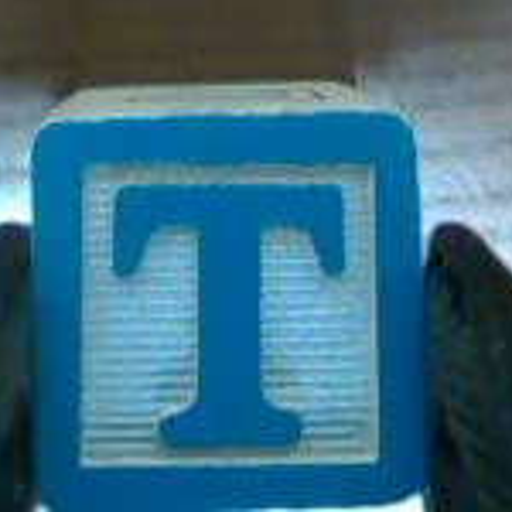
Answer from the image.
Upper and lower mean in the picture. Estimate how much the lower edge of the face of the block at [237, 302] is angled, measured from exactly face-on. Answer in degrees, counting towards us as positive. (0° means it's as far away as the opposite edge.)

-11

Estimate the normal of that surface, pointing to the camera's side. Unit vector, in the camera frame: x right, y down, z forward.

[0.01, 0.16, -0.99]

